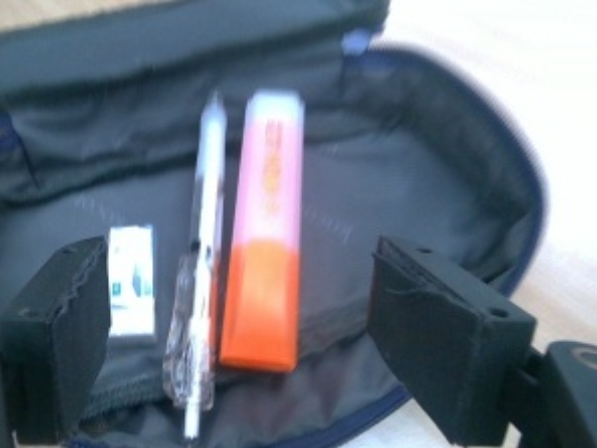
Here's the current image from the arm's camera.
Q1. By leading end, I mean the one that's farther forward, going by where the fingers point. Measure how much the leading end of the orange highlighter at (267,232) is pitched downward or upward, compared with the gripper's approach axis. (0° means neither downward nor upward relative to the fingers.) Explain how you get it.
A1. Ends: upper (276,91); lower (257,370)
Axis, lower to upper (right, down, forward): (0.02, -0.83, 0.56)
Fingers: (-0.21, -0.27, 0.94)
Result: 41° up

